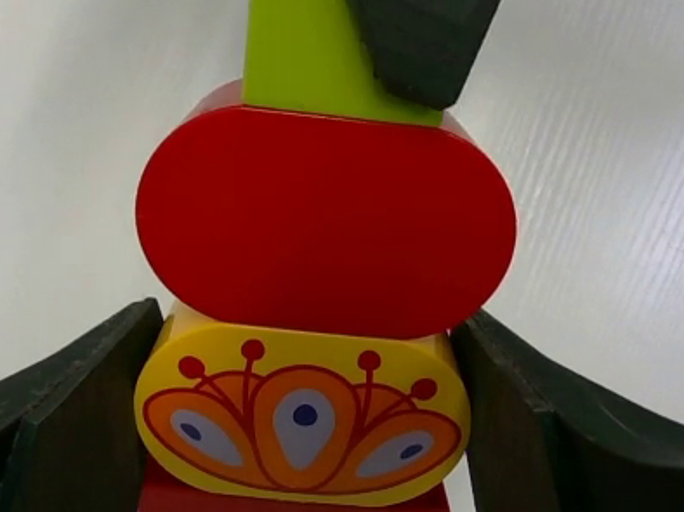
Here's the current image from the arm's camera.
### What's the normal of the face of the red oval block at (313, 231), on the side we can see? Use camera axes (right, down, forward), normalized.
[0.01, 0.40, -0.92]

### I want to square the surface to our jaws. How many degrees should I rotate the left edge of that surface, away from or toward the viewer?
0 deg

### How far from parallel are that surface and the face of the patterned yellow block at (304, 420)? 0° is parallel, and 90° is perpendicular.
2 deg

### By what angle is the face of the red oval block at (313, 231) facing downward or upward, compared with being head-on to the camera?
down by 21 deg

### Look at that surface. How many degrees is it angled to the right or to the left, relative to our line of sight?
left by 2 deg

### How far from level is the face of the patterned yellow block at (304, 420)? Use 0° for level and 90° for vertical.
22 deg

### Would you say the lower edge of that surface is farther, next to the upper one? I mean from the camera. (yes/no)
yes

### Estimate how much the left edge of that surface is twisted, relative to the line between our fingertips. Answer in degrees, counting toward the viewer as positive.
1

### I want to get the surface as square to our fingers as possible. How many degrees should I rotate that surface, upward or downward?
turn it down by 29 deg

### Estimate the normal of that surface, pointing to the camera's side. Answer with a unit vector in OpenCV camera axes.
[0.03, 0.38, -0.92]

